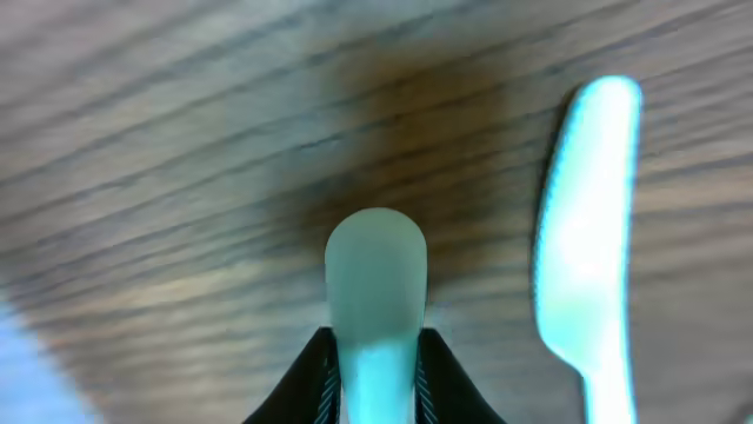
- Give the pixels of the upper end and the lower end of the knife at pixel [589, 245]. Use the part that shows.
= [592, 78] and [585, 421]
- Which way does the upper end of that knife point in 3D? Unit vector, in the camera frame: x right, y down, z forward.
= [-0.19, -0.91, -0.37]
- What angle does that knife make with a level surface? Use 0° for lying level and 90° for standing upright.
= 2°.
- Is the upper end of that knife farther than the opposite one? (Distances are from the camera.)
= No.
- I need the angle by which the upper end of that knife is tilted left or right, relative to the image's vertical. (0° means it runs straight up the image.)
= Right by 1°.
